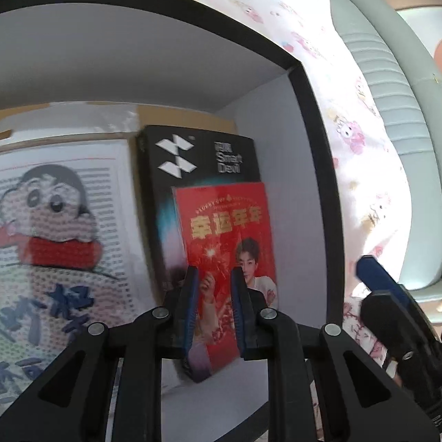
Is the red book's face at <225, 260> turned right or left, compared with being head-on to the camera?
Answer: right
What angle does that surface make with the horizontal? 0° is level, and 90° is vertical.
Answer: 2°
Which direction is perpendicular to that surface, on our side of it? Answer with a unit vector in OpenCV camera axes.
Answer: [0.67, -0.04, -0.74]
